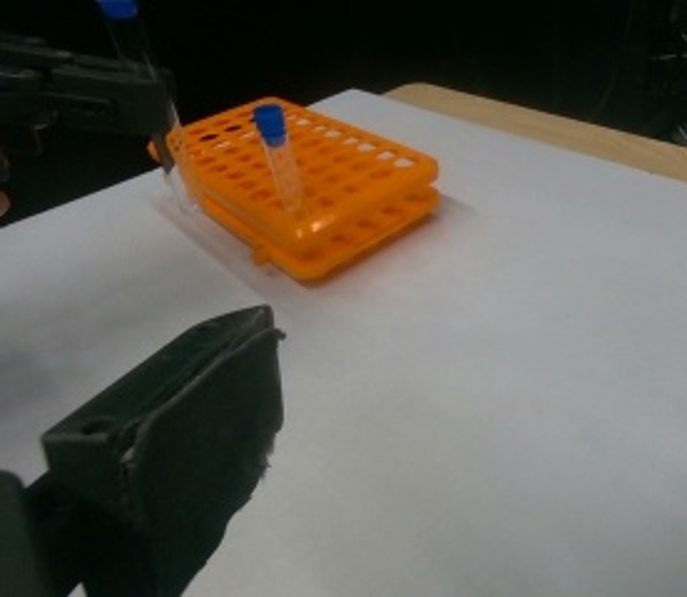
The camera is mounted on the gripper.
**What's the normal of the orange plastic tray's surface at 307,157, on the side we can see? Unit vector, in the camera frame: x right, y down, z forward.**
(-0.24, -0.76, -0.61)

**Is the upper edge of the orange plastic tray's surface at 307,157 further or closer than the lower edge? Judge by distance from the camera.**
further

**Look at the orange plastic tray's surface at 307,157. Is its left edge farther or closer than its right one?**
farther

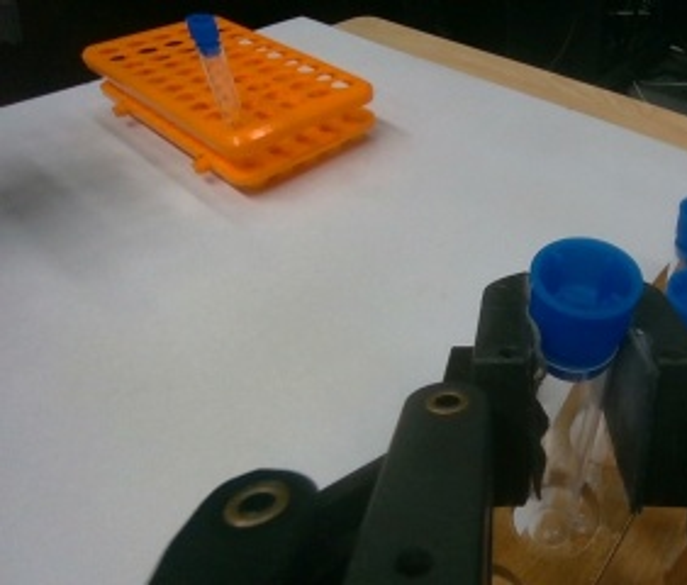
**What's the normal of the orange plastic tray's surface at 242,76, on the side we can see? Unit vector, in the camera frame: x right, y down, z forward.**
(-0.20, -0.71, -0.68)

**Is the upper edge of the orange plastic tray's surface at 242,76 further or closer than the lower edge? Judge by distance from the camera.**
further

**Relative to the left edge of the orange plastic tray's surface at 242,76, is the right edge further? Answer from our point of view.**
nope

